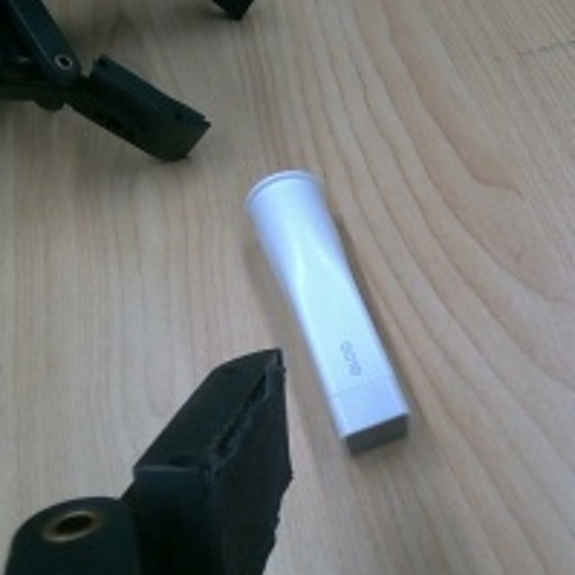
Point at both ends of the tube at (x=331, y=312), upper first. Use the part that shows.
(x=272, y=175) and (x=387, y=443)
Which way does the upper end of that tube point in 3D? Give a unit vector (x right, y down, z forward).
[-0.30, -0.78, 0.55]
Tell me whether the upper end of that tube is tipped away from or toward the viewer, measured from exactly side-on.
Away.
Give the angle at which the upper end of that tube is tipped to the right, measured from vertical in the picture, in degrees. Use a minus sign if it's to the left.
-23
